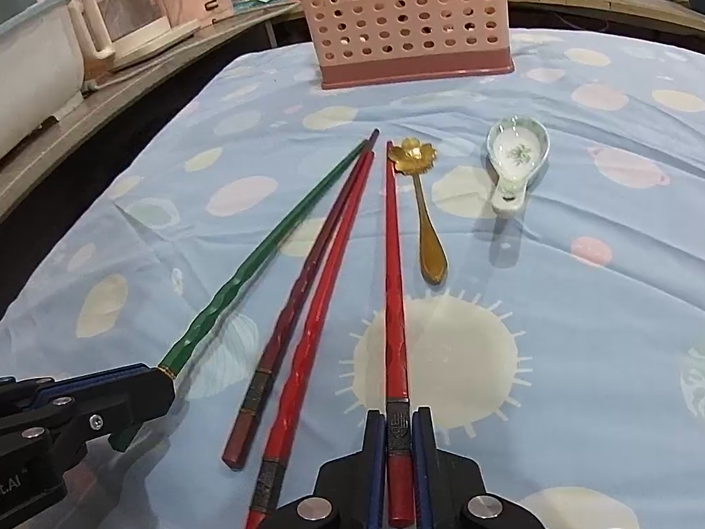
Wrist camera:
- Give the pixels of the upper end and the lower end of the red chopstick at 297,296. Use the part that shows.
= 377,130 and 229,468
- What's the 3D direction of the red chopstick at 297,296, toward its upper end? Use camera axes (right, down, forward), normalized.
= (0.25, -0.68, 0.68)
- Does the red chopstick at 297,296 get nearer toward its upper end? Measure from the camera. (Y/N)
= N
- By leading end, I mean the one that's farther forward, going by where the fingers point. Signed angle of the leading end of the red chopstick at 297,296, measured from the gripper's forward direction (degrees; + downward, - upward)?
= -36
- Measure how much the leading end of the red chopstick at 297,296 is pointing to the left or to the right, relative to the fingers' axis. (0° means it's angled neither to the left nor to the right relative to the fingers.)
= right by 13 deg
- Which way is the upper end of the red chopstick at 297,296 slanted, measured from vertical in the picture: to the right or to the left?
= right
